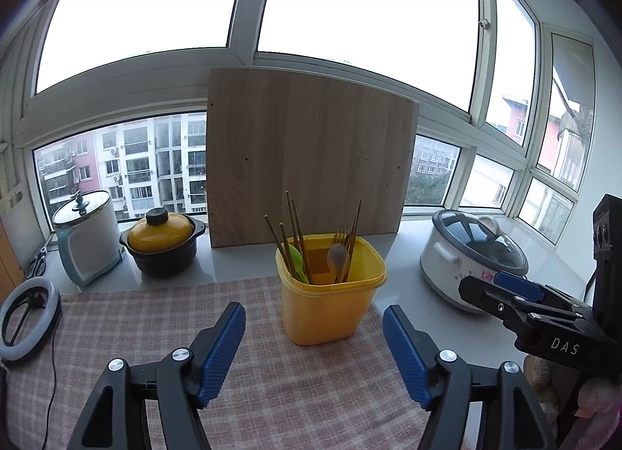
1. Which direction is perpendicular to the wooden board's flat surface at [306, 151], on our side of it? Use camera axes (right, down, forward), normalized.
[0.35, 0.37, -0.86]
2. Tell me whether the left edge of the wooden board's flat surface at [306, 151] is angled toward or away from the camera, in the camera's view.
Toward.
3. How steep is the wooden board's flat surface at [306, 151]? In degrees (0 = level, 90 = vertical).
83°.
